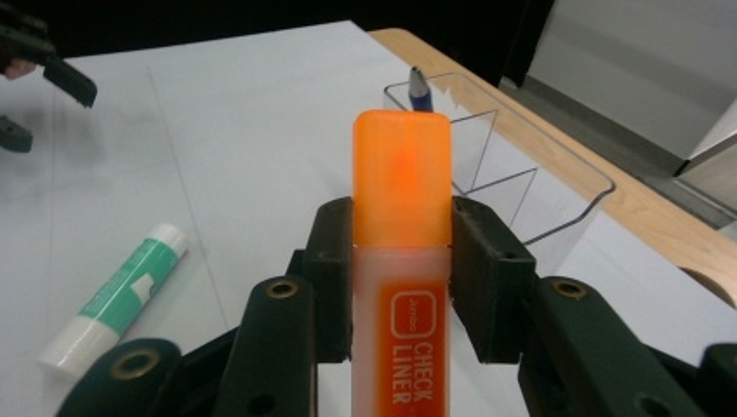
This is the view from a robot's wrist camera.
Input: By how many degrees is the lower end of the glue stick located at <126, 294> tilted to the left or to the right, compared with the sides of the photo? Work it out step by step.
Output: Ends: lower <61, 373>; upper <179, 228>
Result: To the left by 39°.
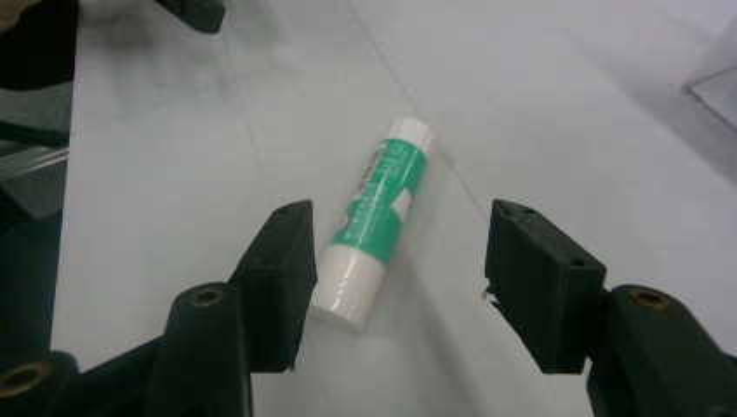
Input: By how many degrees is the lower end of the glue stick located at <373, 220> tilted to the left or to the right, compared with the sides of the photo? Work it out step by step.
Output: Ends: lower <330, 321>; upper <416, 119>
Result: To the left by 23°.
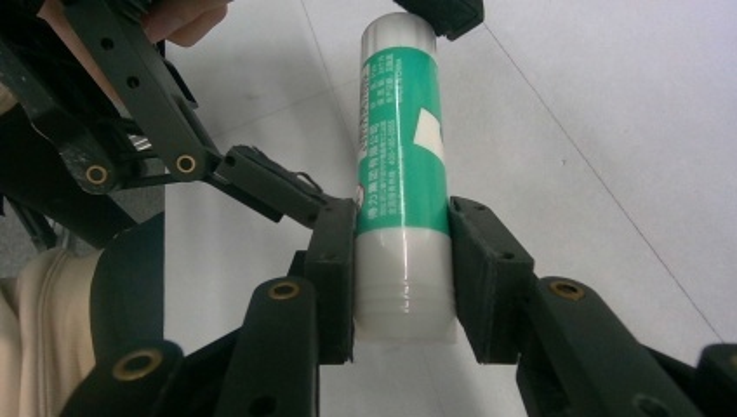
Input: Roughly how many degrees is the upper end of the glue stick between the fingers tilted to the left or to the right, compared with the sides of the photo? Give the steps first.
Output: Ends: upper <394, 14>; lower <407, 339>
Result: To the left by 2°.
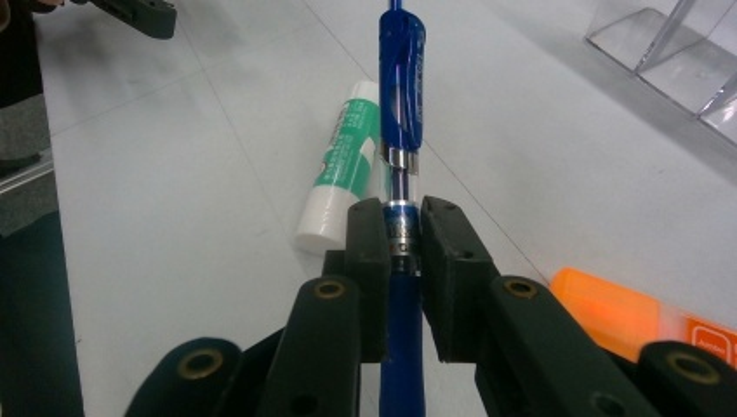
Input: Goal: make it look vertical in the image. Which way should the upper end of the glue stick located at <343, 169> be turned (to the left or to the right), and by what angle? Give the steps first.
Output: Ends: upper <372, 82>; lower <314, 253>
Result: Turn it to the left by 19°.
